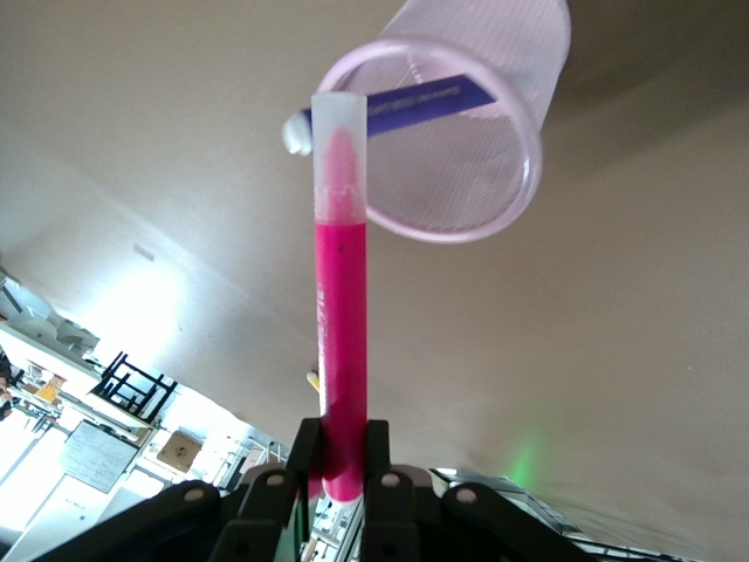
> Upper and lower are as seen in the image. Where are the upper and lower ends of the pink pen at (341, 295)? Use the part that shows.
(335, 92) and (347, 501)
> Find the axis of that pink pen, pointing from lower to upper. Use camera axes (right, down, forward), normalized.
[-0.01, -0.96, -0.28]
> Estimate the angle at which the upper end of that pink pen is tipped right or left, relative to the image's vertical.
2 degrees left
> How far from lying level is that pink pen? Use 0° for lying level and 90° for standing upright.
36 degrees
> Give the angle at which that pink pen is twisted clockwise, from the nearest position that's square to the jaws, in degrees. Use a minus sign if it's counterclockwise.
0
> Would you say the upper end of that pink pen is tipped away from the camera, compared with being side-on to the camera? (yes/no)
no
